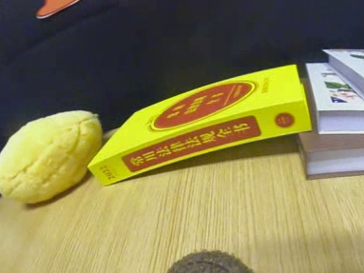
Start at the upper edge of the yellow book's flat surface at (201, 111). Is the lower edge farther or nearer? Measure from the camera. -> nearer
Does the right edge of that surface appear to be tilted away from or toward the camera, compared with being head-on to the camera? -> toward
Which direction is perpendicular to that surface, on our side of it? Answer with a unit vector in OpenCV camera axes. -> x=-0.45, y=-0.82, z=-0.37
